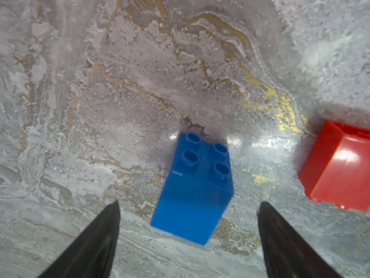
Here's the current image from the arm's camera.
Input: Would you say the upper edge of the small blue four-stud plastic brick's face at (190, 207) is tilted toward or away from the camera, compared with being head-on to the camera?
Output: Toward
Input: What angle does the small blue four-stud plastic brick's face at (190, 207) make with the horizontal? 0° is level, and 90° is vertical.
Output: 1 degree
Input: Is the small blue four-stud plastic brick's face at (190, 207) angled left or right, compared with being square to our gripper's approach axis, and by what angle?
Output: Left by 7 degrees
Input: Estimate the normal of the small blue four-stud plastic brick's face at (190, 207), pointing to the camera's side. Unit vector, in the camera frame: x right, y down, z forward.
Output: [-0.12, 0.52, -0.85]
